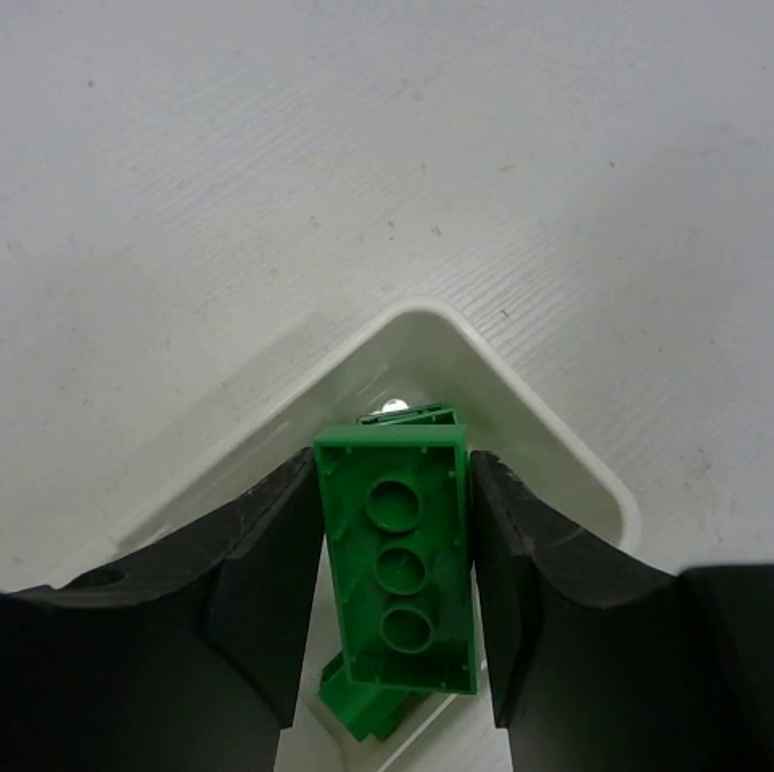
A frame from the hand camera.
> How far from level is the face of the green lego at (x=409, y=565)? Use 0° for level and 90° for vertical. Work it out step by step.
Normal (right, down, forward): x=-0.25, y=0.27, z=-0.93
Up: x=0.04, y=-0.26, z=-0.96
Result: 35°
